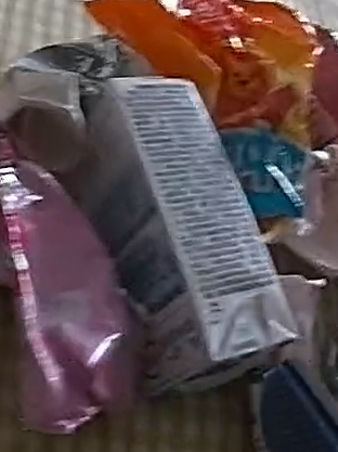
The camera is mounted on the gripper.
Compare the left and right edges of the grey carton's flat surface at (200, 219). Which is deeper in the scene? the right edge
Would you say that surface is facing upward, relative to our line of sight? yes
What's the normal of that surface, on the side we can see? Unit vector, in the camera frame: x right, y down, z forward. [0.44, -0.46, -0.77]
